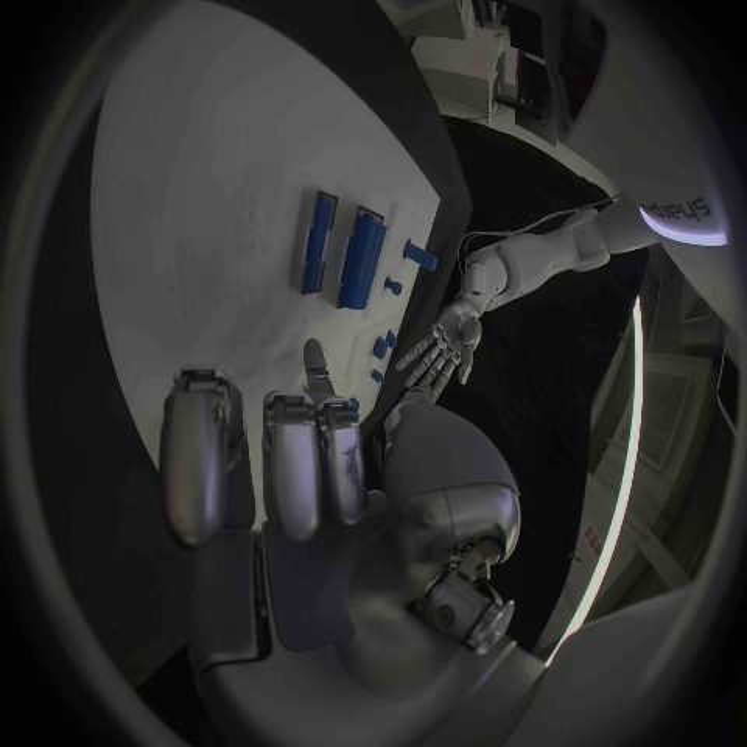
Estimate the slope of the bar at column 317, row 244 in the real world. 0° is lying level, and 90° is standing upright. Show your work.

Ends: upper column 327, row 193; lower column 309, row 294
Axis, lower to upper (right, down, forward): [0.31, -0.77, -0.56]
Up: [0.82, 0.49, -0.31]
Result: 3 deg

